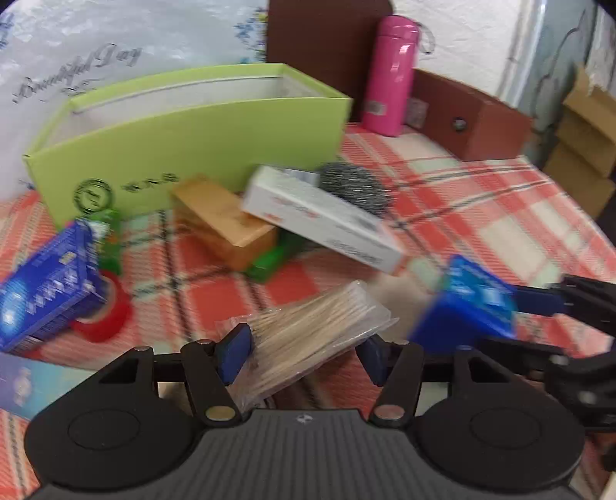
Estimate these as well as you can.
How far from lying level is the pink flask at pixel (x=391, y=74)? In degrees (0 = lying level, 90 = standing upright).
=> 75°
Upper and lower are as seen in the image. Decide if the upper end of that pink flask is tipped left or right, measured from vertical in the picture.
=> Right
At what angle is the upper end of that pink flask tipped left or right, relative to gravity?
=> 4° left
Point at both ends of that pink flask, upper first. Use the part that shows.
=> (x=402, y=16) and (x=378, y=133)
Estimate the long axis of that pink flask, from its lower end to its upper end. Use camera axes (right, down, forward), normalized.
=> [0.15, -0.83, -0.54]
